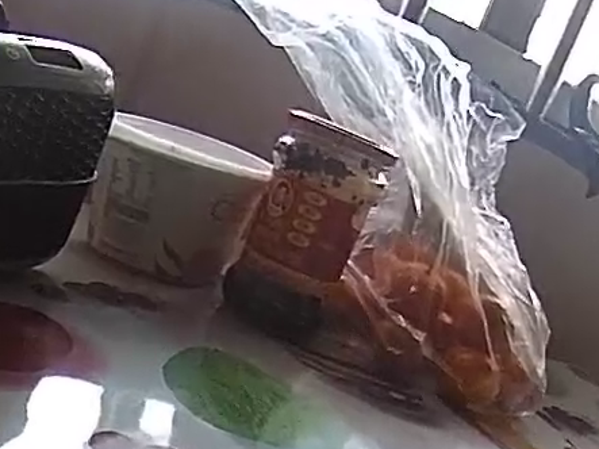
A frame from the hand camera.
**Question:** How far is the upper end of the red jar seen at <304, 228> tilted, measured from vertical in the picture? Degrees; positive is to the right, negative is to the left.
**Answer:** 20

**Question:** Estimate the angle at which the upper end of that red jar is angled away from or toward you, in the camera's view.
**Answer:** 10 degrees toward

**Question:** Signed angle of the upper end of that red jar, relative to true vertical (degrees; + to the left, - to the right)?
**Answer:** 2

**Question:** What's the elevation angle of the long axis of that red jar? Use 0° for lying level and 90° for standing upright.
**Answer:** 88 degrees

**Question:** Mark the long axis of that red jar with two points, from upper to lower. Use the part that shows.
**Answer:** <341, 124> and <266, 333>

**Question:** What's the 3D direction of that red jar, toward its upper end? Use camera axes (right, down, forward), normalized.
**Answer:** (0.34, -0.92, -0.17)

